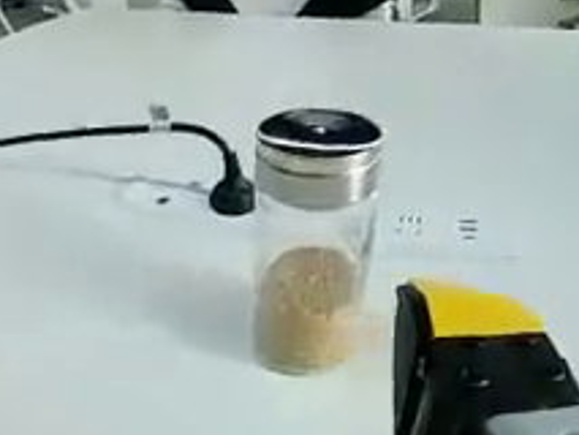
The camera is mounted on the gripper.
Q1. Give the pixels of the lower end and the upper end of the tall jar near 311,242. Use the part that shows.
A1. 301,374 and 316,109

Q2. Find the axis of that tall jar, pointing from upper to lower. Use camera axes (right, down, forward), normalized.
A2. [-0.01, 0.85, 0.53]

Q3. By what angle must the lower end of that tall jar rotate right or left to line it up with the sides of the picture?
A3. turn it 3 deg right

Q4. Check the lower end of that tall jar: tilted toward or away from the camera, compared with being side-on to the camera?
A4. away

